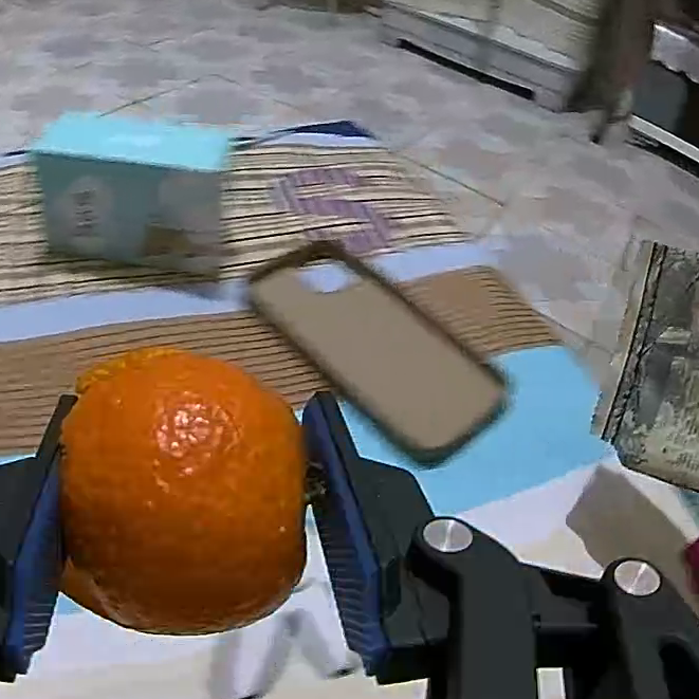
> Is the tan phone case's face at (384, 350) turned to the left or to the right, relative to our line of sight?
to the right
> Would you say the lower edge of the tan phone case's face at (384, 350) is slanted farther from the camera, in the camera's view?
no
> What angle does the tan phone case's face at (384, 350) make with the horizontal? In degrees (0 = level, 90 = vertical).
1°
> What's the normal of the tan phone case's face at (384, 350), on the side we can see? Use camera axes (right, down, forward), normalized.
[0.19, -0.70, -0.69]
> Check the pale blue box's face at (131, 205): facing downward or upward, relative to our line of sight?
downward
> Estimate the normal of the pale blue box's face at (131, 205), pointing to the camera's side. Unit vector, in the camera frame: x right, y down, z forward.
[0.00, 0.67, -0.74]
